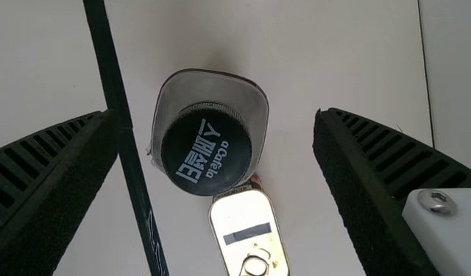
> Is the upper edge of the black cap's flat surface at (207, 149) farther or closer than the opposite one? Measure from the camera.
Closer.
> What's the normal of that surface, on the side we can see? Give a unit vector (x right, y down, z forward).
[0.04, 0.22, -0.97]
